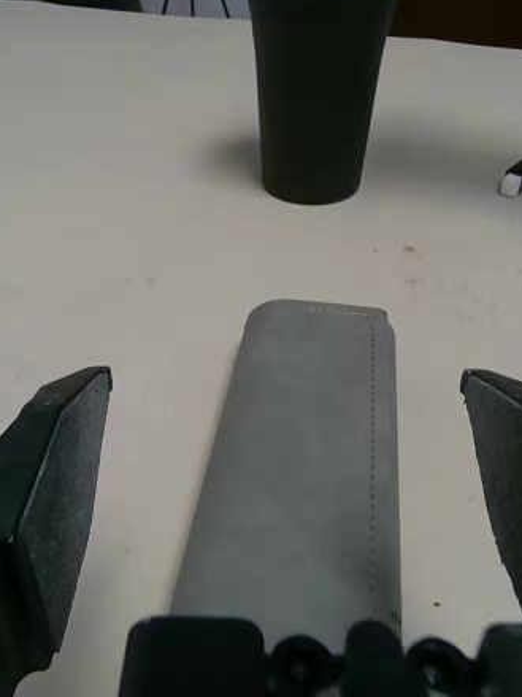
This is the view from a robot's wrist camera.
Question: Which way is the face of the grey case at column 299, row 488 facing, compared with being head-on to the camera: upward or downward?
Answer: up

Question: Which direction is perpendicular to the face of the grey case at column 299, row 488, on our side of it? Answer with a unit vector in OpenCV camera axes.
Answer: [-0.01, -0.74, -0.67]

